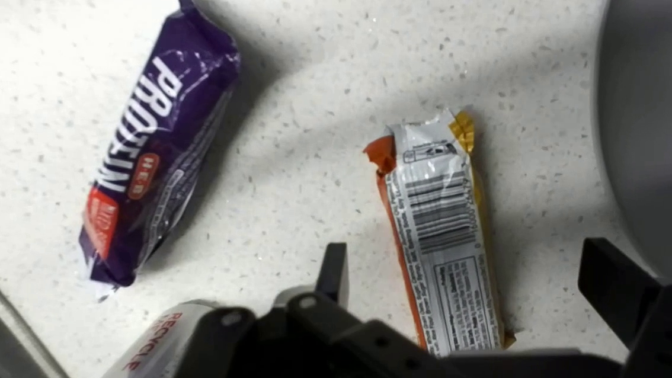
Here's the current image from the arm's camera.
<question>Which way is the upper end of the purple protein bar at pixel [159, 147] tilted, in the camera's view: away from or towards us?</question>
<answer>towards us</answer>
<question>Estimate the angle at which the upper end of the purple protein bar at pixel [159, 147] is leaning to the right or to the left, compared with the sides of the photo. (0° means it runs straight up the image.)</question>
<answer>22° to the right</answer>
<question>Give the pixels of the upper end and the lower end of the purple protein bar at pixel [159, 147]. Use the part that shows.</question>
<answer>[214, 12] and [102, 286]</answer>
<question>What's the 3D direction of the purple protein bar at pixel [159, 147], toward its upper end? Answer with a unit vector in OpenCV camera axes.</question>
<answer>(0.48, -0.79, -0.38)</answer>
